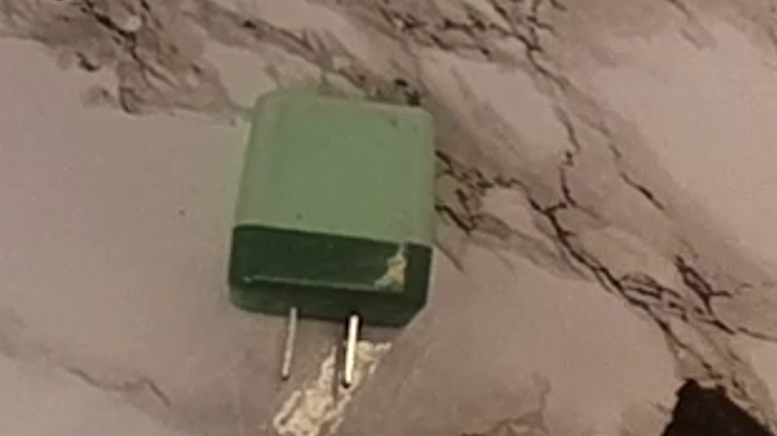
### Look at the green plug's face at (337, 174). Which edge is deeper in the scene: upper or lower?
The upper edge

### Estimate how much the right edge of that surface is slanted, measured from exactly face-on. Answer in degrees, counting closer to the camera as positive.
-6

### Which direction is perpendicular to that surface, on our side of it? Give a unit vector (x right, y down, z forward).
[0.14, -0.35, -0.92]

